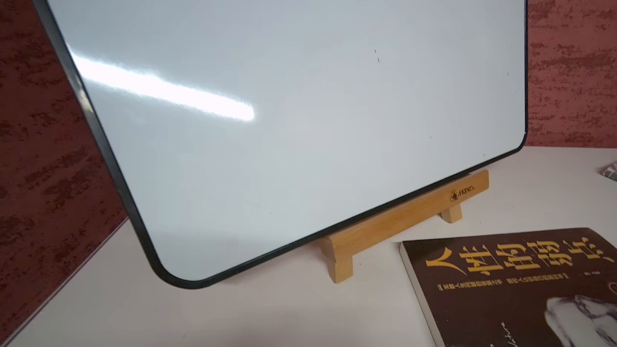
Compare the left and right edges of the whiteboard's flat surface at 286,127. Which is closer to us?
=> the left edge
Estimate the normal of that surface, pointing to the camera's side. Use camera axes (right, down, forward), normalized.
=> (0.39, 0.01, -0.92)
